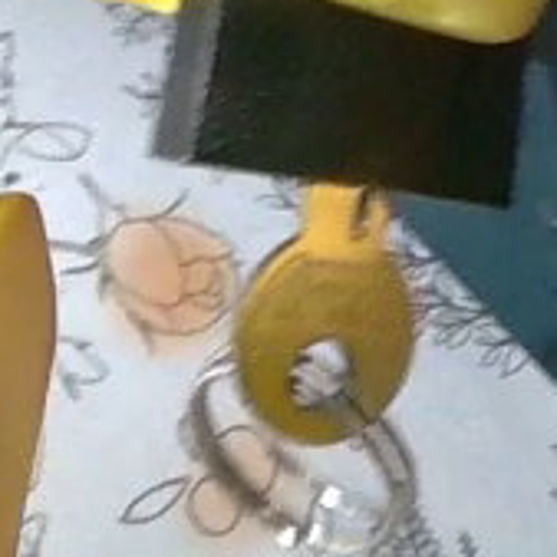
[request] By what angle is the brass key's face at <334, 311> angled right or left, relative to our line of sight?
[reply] 19 degrees right
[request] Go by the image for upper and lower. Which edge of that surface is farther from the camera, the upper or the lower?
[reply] the lower edge
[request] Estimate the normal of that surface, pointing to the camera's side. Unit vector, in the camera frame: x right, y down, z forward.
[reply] (0.27, 0.35, -0.90)
